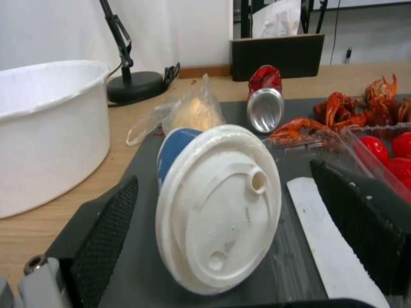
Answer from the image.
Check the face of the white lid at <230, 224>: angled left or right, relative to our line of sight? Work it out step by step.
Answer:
Normal (right, down, forward): x=0.33, y=0.20, z=-0.92
Result: Right
